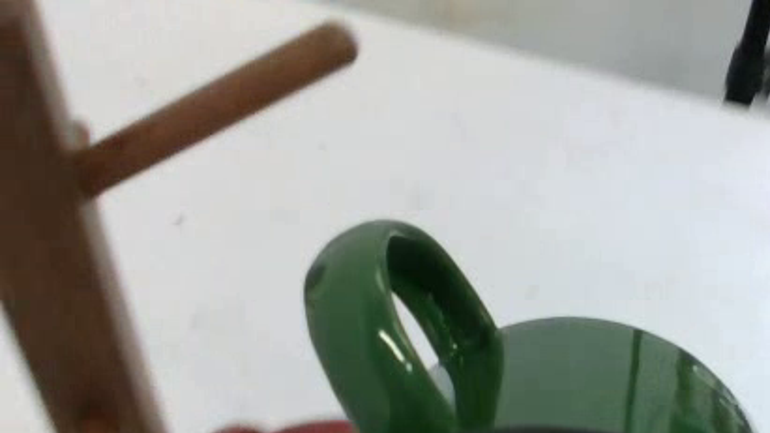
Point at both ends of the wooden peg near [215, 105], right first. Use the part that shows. [351, 34] and [74, 178]
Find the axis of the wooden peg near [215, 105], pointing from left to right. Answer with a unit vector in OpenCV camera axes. [0.87, -0.45, -0.20]
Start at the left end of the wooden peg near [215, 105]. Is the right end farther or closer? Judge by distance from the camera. Closer
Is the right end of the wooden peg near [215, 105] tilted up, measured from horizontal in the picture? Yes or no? Yes
